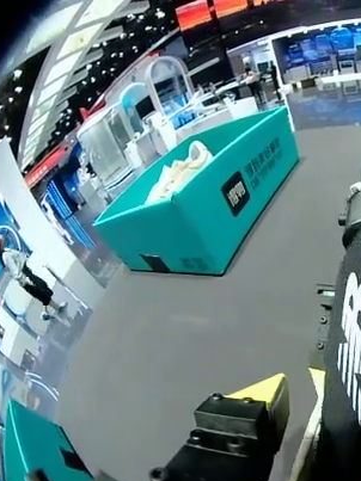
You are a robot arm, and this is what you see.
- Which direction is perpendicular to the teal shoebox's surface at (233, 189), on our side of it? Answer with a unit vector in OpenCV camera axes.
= [0.62, -0.01, -0.78]
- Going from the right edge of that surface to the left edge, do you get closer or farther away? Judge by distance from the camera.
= Closer
